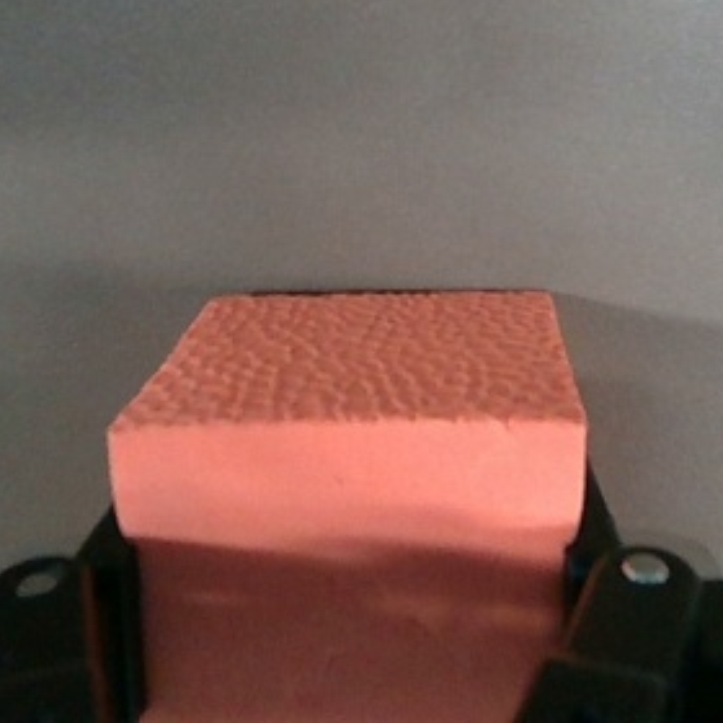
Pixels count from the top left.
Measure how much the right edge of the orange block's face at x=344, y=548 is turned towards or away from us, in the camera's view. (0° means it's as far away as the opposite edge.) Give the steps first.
Normal (right, down, forward): (-0.09, 0.39, -0.92)
Result: Towards by 7°

